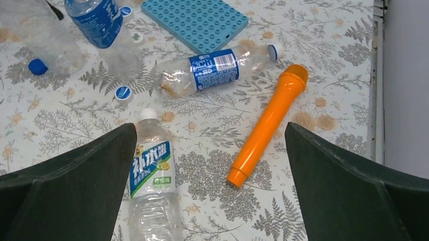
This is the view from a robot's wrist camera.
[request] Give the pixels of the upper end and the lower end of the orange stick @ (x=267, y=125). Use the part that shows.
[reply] (x=301, y=66) and (x=233, y=184)
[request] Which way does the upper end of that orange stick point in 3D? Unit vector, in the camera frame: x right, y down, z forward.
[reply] [0.53, -0.80, 0.26]
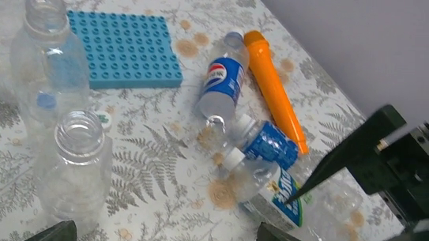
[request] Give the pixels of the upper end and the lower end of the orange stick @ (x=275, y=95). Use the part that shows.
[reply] (x=247, y=33) and (x=302, y=154)
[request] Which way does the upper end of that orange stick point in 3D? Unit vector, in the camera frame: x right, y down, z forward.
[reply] [-0.37, -0.87, 0.32]
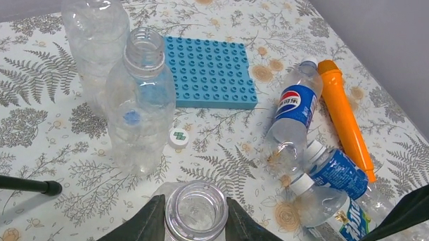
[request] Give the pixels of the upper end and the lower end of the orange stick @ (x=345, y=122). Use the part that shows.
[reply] (x=322, y=61) and (x=368, y=183)
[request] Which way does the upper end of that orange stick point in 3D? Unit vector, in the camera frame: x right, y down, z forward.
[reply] [-0.23, -0.89, 0.40]
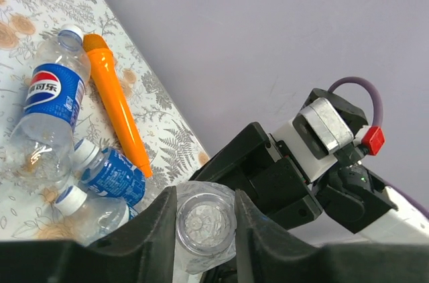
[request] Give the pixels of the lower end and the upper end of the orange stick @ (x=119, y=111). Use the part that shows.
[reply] (x=145, y=178) and (x=88, y=33)
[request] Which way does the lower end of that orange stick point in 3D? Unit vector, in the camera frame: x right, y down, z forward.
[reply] [0.34, 0.94, 0.05]
